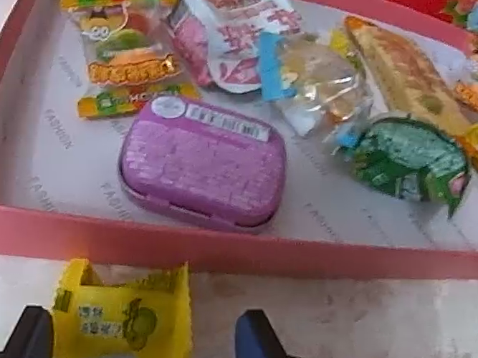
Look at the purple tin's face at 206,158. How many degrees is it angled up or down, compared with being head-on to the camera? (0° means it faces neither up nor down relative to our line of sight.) 35 deg up.
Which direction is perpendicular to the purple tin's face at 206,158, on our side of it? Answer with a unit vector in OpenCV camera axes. [0.25, -0.52, -0.81]
